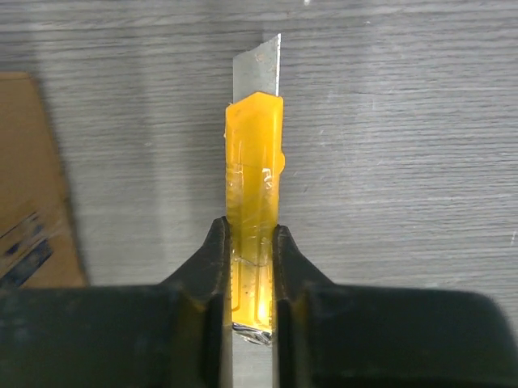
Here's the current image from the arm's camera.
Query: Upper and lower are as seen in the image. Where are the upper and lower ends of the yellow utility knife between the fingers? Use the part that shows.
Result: x=254, y=33 and x=250, y=343
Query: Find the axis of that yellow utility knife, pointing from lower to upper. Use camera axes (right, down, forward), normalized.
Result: x=0.02, y=-0.97, z=-0.24
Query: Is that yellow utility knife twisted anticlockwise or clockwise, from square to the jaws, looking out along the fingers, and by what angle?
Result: Clockwise by 1°
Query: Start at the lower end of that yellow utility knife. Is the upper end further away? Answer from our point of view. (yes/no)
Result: No
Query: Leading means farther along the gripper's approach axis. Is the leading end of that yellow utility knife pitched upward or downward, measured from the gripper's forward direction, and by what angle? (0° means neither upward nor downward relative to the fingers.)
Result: Up by 54°
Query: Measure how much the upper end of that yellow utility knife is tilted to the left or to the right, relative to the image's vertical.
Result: Right by 1°
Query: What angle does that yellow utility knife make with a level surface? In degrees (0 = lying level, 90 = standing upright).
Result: 8°
